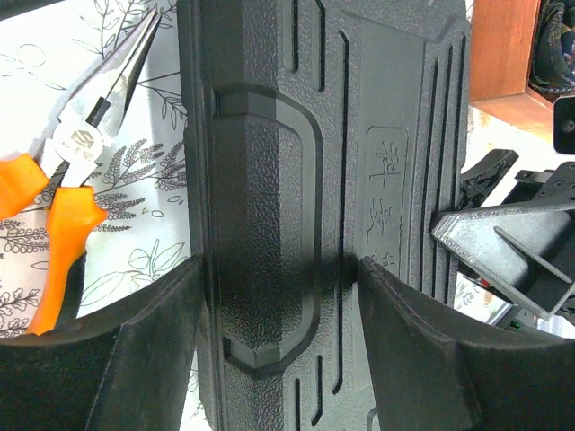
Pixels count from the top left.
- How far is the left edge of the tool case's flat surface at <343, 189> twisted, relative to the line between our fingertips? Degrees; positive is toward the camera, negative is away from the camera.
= 39
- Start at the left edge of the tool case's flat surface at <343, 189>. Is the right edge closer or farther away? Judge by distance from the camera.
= Farther away.
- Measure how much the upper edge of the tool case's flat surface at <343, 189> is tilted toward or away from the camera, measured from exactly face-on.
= 7 deg toward.
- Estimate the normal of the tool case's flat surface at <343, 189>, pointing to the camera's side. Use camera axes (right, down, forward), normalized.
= (0.63, 0.14, -0.76)
